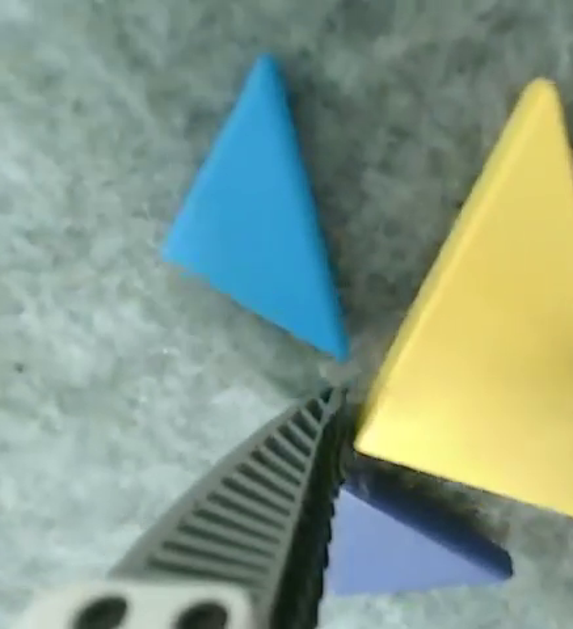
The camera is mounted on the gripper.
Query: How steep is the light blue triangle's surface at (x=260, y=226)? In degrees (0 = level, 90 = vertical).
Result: 3°
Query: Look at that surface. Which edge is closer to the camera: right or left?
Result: right
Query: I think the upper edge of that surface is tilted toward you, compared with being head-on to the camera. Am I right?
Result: yep
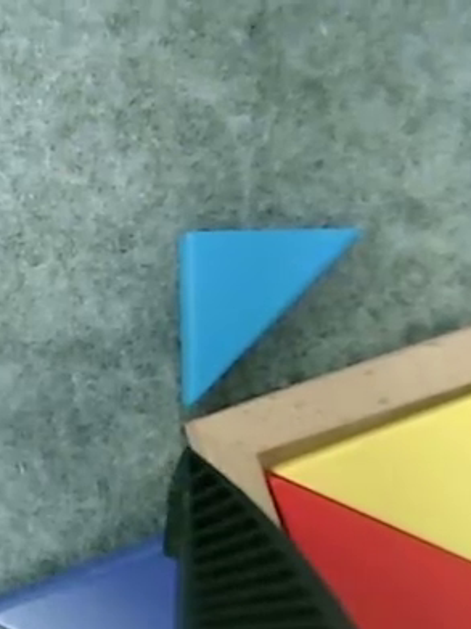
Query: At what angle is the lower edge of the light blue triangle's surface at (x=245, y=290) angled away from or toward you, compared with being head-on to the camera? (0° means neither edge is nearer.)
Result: 8° toward
